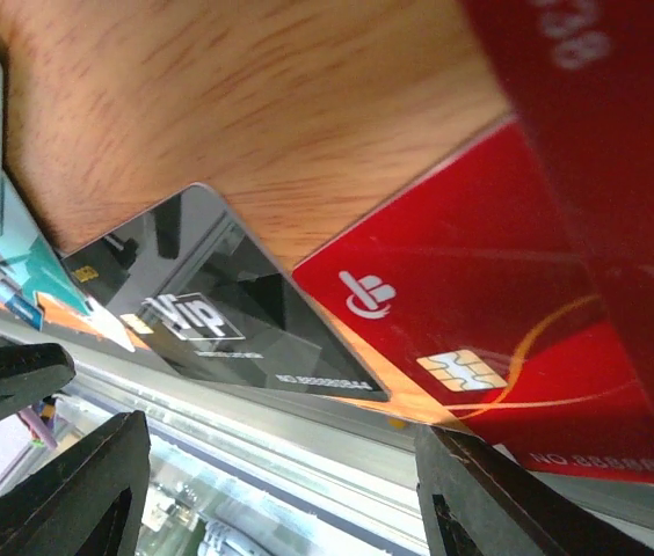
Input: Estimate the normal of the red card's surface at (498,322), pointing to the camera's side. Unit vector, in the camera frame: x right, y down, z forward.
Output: [-0.44, 0.71, -0.55]
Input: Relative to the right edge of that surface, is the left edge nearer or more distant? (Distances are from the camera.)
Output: More distant
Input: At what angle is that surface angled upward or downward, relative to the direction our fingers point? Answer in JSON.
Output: {"direction": "down", "degrees": 29}
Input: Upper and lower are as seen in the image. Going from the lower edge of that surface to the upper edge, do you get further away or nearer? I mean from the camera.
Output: Nearer
